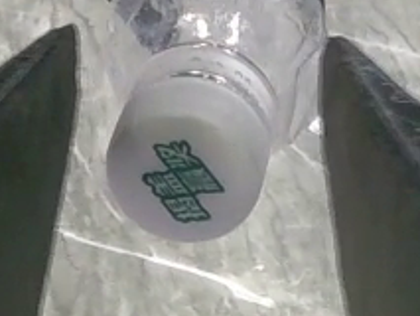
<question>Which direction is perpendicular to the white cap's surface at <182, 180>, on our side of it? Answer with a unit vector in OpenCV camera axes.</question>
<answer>(-0.24, 0.49, -0.84)</answer>
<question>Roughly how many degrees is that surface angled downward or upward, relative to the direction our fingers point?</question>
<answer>34° upward.</answer>
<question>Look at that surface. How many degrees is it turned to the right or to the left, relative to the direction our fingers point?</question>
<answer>14° to the left.</answer>
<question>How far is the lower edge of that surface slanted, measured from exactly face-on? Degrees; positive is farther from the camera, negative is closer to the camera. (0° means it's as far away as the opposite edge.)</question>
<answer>32</answer>
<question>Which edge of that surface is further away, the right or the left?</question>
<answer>The left edge.</answer>
